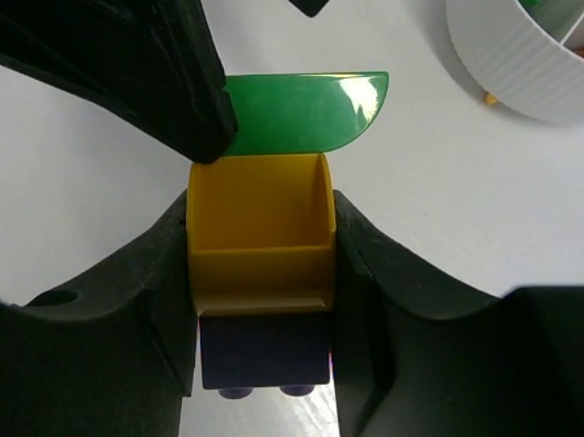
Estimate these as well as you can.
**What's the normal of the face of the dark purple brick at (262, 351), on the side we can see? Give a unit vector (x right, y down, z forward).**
x=0.07, y=0.46, z=-0.89

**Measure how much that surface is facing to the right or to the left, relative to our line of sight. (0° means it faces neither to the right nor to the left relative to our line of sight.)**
1° right

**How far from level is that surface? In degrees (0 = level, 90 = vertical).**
35°

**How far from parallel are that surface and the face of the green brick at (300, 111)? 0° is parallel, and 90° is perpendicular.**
9°

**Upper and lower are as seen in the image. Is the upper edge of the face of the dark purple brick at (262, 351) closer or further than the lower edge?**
closer

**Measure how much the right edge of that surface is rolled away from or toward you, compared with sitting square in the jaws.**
1° away

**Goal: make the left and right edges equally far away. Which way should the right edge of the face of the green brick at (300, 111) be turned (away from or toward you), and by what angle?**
turn it 4° toward me

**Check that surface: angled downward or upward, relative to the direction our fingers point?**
up

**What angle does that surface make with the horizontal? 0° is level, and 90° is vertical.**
26°

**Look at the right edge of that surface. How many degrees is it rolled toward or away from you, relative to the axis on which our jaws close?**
1° away

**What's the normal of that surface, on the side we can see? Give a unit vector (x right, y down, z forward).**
x=0.06, y=0.31, z=-0.95

